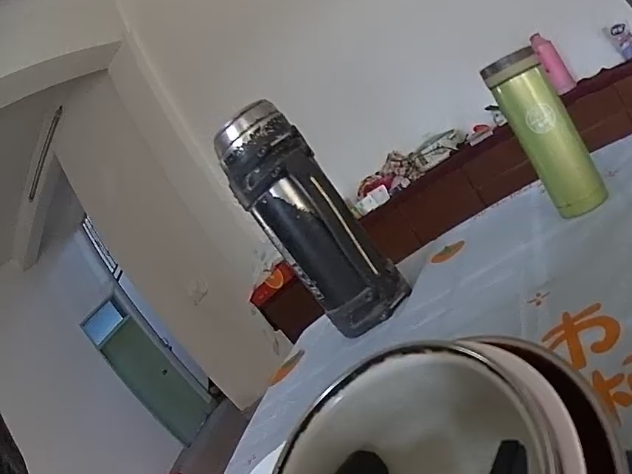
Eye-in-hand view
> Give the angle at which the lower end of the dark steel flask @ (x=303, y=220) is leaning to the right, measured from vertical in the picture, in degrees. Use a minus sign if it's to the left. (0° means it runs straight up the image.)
35
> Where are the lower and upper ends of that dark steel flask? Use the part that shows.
(x=380, y=323) and (x=235, y=115)
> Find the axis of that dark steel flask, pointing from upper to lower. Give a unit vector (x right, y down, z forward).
(0.61, 0.79, 0.03)
